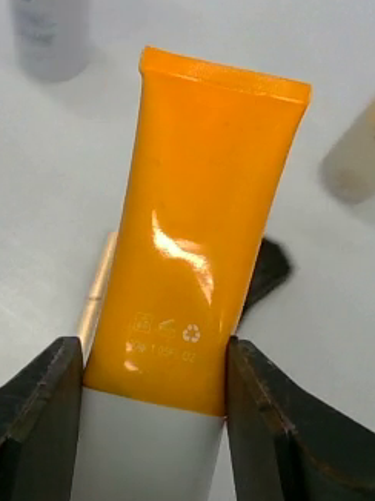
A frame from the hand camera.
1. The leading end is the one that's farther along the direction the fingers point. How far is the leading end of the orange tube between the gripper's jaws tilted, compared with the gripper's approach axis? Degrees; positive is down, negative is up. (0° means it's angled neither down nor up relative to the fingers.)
-43
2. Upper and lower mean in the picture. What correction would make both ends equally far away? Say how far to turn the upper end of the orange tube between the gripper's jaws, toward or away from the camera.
Turn it toward the camera by 1°.
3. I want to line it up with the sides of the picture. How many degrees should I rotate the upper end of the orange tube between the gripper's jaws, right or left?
Turn it left by 15°.
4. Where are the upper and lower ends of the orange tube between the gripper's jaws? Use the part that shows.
(233, 66) and (144, 409)
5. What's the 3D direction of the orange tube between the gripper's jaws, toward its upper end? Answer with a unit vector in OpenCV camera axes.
[0.25, -0.97, 0.00]
